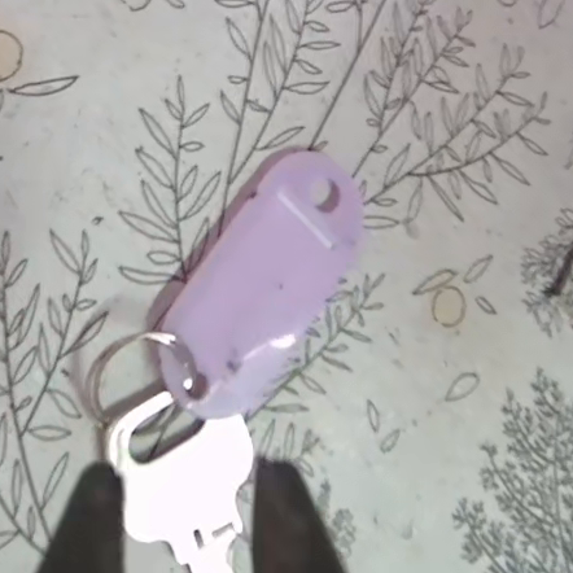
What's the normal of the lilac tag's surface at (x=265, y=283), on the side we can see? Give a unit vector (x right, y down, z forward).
x=0.41, y=0.06, z=-0.91
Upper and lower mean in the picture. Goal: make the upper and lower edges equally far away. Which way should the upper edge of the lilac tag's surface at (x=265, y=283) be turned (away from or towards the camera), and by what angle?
Turn it 4 deg away from the camera.
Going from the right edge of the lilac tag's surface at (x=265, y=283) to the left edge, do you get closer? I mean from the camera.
Yes.
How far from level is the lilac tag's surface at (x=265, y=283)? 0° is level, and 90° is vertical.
2 deg.
